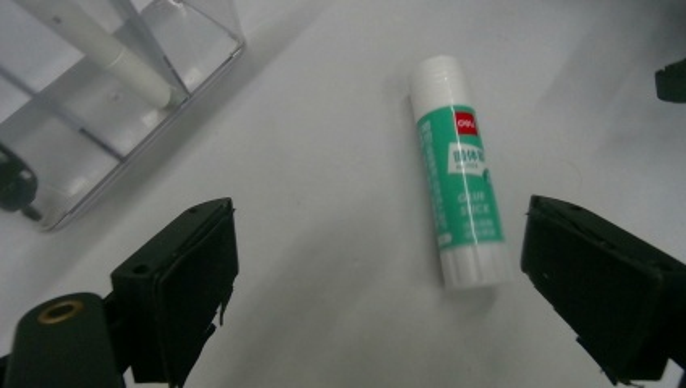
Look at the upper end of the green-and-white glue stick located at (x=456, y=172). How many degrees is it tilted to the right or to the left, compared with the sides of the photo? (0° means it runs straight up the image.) To the left by 12 degrees
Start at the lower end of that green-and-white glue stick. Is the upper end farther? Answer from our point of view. Yes
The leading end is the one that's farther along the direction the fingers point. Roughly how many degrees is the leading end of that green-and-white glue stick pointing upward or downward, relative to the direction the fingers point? Upward by 56 degrees
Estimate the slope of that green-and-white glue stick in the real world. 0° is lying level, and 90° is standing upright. 2 degrees
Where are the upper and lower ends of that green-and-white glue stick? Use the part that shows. (x=432, y=57) and (x=480, y=288)
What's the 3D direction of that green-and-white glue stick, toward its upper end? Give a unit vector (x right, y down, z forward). (-0.11, -0.95, 0.28)
